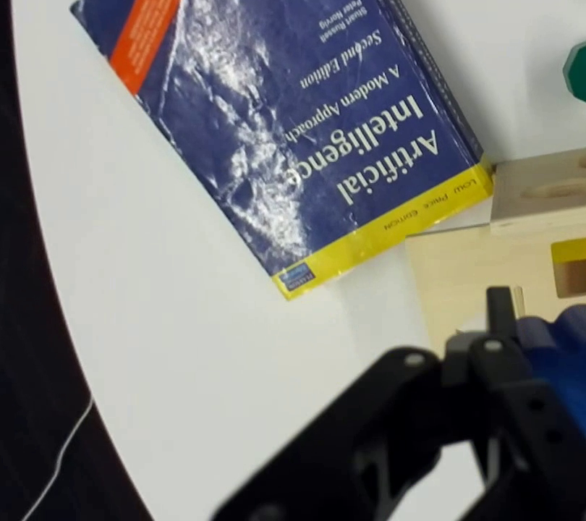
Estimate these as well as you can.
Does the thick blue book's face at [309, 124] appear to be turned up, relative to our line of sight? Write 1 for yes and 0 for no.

0

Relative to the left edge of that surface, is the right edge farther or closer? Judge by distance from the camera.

closer

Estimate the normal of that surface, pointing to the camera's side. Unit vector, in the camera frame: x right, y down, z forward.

x=-0.35, y=0.37, z=-0.86

